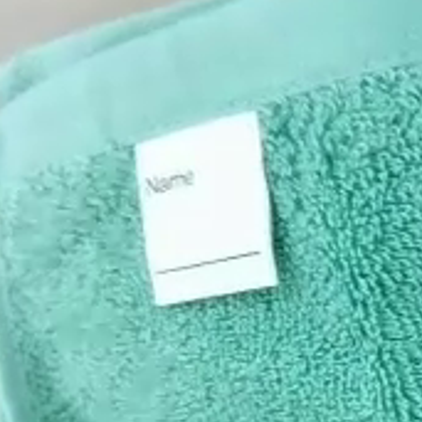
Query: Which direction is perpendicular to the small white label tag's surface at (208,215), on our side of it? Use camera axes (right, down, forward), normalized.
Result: x=-0.58, y=-0.01, z=-0.82
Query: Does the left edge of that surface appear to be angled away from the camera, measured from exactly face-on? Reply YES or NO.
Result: YES
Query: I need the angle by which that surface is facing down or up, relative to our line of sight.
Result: 0 degrees
